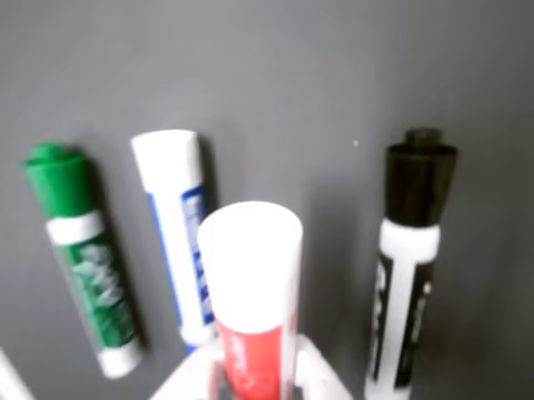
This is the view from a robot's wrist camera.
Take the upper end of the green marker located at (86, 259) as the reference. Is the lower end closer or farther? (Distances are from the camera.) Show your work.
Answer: Ends: lower (127, 373); upper (45, 143)
Axis, upper to lower (right, down, forward): (0.04, 0.92, 0.40)
Result: Farther
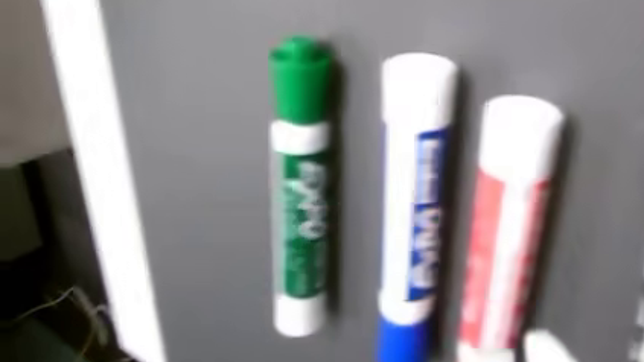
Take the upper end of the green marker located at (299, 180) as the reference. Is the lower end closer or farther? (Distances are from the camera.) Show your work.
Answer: Ends: lower (300, 336); upper (298, 37)
Axis, upper to lower (right, down, forward): (0.02, 0.86, 0.51)
Result: Farther
